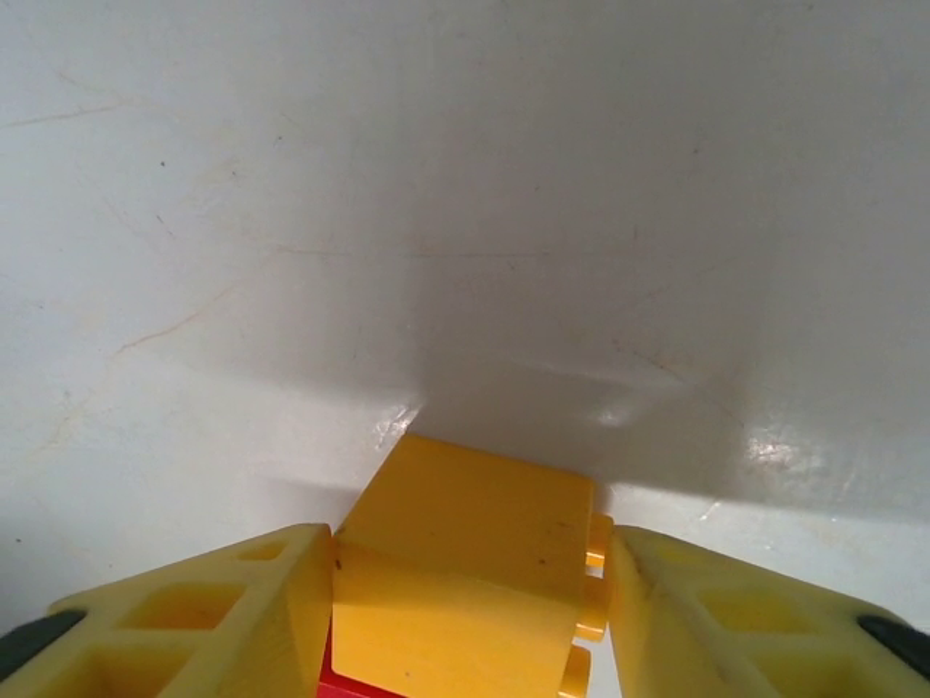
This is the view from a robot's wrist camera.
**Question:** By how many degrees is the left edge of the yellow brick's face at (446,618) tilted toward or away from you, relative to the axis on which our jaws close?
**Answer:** away by 14°

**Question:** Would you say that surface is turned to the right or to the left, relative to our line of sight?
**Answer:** left

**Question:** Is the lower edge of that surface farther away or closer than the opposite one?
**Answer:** farther away

